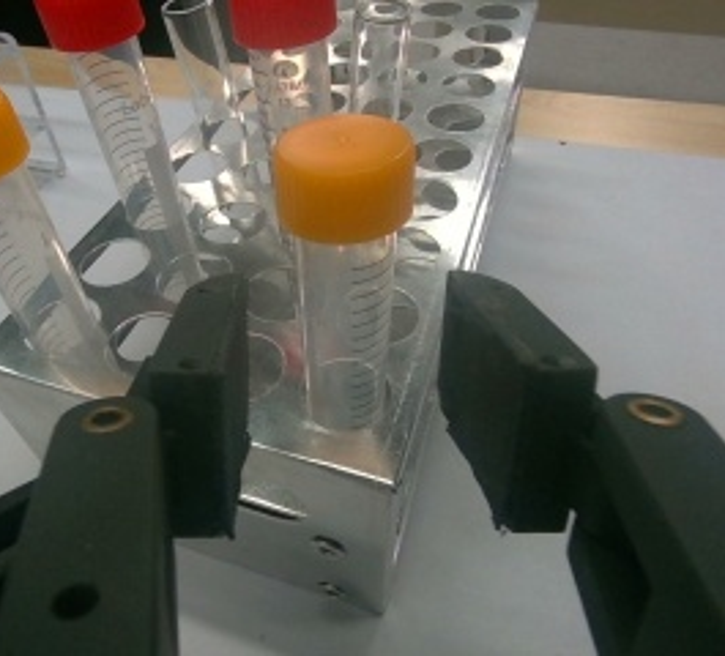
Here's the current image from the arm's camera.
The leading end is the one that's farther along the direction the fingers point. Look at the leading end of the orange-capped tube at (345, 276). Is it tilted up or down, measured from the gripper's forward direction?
Down.
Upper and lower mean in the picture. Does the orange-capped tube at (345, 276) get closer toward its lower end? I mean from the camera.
No.
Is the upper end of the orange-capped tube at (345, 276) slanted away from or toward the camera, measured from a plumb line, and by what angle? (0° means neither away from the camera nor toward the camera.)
Away by 1°.
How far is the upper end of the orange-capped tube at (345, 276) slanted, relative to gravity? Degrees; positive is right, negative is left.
1
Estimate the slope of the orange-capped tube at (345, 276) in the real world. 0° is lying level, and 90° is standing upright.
89°.
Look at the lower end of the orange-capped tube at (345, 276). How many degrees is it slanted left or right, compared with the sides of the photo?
0°.
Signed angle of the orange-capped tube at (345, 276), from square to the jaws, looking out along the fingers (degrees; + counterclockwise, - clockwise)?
4
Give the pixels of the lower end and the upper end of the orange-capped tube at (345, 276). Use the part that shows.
(344, 430) and (346, 115)
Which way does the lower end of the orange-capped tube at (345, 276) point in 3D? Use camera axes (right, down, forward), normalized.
[-0.03, 0.69, 0.73]
